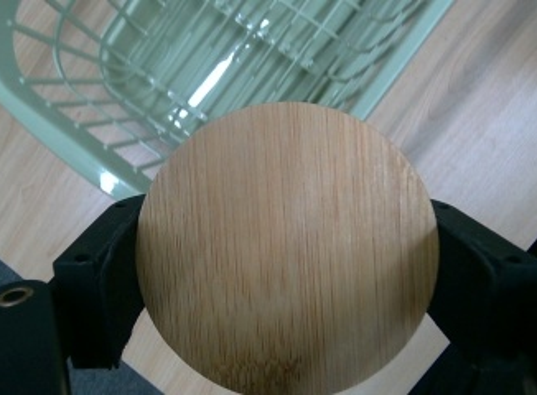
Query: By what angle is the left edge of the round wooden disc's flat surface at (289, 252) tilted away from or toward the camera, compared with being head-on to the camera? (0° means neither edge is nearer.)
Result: Toward by 5 degrees.
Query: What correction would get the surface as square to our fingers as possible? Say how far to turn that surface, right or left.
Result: Turn it right by 3 degrees.
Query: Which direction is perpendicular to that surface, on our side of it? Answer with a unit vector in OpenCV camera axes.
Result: (0.03, 0.05, -1.00)
